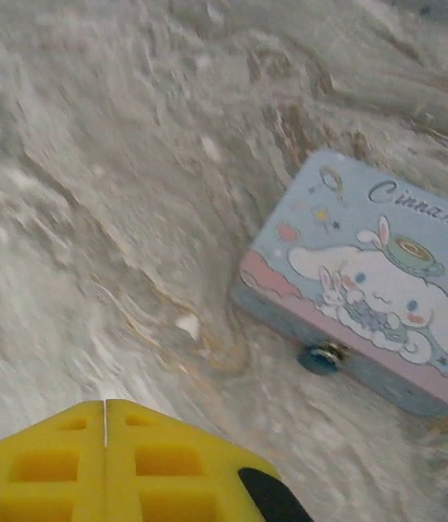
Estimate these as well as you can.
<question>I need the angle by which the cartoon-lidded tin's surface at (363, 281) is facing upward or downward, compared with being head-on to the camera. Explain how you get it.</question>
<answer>Normal (right, down, forward): x=0.11, y=-0.32, z=-0.94
Result: up by 18°</answer>
